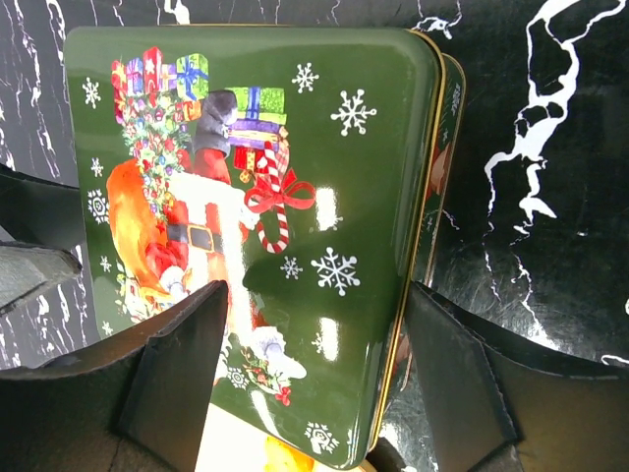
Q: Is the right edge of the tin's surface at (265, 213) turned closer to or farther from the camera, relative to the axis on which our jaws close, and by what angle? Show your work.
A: Normal (right, down, forward): x=-0.49, y=0.23, z=-0.84
Line between the fingertips: x=1.00, y=-0.01, z=-0.01
Result: 29 degrees closer
